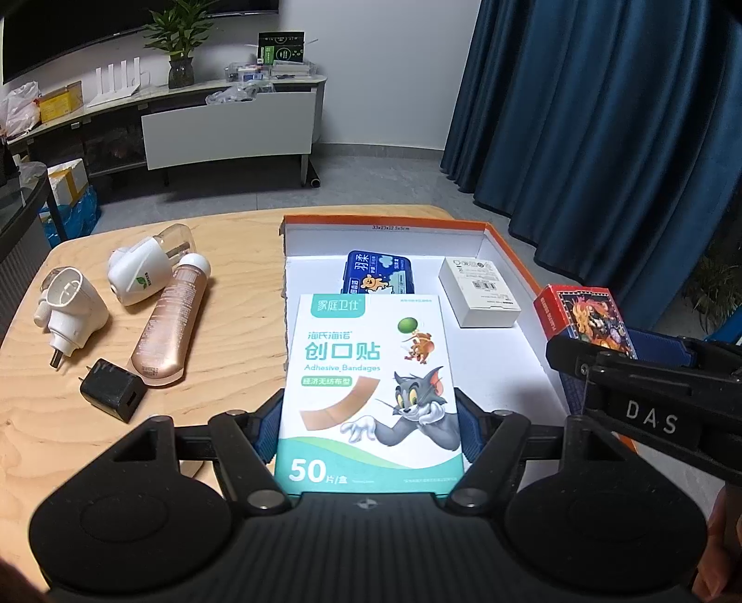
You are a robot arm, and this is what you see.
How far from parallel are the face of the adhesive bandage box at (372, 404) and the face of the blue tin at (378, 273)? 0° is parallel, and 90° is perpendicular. 7°
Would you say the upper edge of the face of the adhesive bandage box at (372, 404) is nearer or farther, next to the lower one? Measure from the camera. Farther
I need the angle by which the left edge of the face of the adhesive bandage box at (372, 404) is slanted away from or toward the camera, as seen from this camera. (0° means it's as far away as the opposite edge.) 1° toward
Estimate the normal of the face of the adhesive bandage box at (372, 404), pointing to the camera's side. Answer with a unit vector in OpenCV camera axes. (0.01, -0.70, -0.72)
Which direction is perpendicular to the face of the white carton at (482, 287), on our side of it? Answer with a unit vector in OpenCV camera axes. (0.15, -0.73, -0.67)
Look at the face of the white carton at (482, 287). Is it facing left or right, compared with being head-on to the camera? Right
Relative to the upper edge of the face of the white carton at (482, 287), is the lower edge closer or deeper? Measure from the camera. Closer
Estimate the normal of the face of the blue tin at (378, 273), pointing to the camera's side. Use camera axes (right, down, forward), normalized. (0.12, -0.71, -0.70)
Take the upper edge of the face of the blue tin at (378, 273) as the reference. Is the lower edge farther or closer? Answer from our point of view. Closer
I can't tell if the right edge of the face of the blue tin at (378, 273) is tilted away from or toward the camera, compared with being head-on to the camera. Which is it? Away
